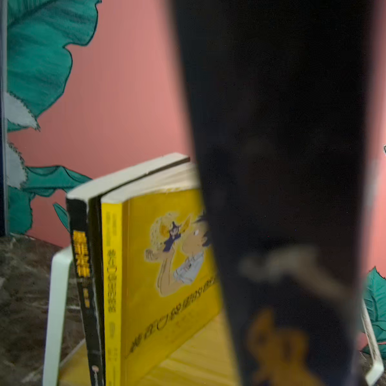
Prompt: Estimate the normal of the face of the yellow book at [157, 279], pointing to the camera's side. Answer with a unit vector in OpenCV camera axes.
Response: [0.67, 0.34, -0.66]

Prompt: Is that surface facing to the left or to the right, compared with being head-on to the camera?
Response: right

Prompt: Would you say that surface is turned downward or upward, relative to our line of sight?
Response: down

